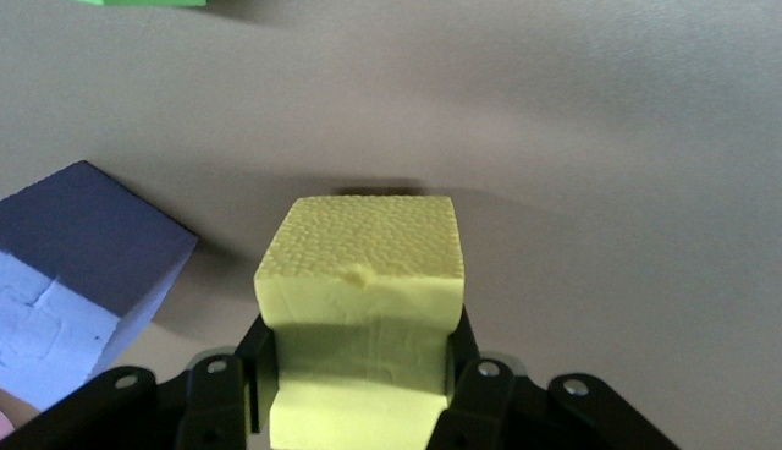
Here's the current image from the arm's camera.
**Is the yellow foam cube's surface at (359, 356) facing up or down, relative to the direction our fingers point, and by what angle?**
Down by 13°

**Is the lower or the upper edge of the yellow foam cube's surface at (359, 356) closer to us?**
The upper edge

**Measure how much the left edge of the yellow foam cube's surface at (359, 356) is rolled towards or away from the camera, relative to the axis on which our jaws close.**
Away from the camera by 2°

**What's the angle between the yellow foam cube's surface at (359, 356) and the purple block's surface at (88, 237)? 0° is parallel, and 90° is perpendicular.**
87°

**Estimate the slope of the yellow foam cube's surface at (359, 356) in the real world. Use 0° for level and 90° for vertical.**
2°

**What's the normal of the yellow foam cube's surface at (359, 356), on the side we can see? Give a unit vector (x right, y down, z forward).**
[-0.04, 0.43, -0.90]

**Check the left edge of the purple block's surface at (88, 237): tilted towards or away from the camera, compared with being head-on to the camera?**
Towards the camera

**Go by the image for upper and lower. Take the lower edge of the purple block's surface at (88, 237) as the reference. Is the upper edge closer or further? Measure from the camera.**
Further

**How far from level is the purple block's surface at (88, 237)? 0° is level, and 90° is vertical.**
89°

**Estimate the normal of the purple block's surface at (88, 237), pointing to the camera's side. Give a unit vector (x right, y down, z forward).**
[0.57, -0.70, -0.42]

